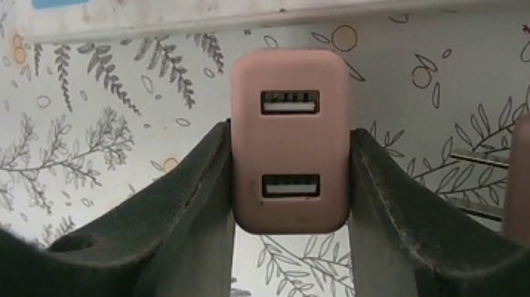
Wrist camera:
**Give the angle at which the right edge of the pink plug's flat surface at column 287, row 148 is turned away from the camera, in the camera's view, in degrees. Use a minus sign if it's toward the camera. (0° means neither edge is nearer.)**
3

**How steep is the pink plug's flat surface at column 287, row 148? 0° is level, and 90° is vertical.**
37°

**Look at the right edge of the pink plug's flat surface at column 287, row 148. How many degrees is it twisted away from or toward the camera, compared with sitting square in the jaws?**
away by 4°

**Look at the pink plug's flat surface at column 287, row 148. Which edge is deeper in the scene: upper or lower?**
lower

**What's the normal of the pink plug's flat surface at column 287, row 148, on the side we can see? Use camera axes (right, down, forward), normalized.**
[0.01, 0.21, -0.98]

